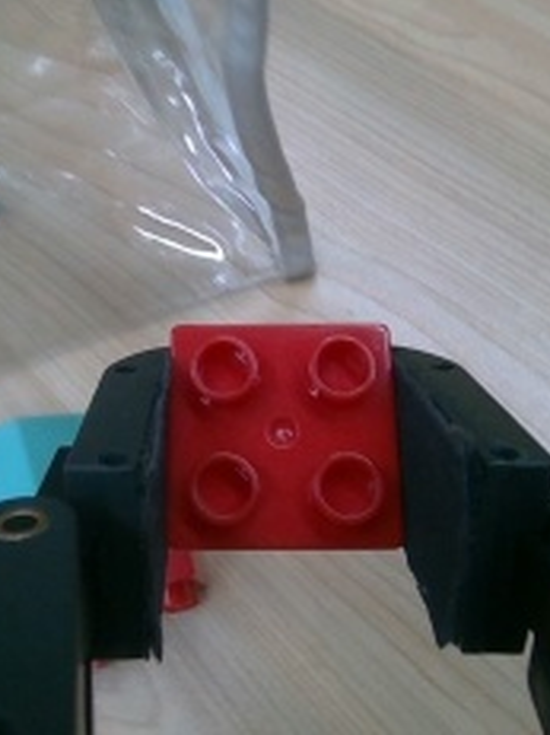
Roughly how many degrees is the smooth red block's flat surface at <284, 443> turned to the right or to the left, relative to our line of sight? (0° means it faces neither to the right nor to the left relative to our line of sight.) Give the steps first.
Normal (right, down, forward): [0.04, -0.20, -0.98]
Result: right by 3°
